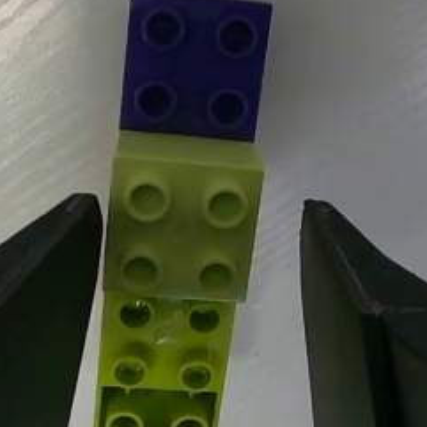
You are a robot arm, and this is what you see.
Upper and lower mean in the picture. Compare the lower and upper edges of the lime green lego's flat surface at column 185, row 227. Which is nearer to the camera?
upper
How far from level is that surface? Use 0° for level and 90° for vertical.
3 degrees
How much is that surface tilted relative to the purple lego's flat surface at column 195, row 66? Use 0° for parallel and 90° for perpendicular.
1 degree
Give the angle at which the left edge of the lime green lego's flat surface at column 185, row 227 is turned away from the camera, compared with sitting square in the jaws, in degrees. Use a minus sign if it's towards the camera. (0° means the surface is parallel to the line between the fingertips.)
-3
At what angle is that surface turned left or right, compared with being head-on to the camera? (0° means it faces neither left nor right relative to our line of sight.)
0 degrees
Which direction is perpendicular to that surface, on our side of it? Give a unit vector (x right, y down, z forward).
[0.04, 0.37, -0.93]
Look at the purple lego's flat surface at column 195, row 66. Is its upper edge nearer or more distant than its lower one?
nearer
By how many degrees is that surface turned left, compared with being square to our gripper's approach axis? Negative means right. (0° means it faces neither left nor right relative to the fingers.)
-5
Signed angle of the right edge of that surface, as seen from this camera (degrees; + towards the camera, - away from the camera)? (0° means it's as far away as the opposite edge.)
-2
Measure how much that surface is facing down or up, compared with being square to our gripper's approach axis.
35 degrees up
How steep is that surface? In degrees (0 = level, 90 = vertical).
3 degrees
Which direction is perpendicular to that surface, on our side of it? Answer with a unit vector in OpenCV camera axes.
[0.06, 0.37, -0.93]
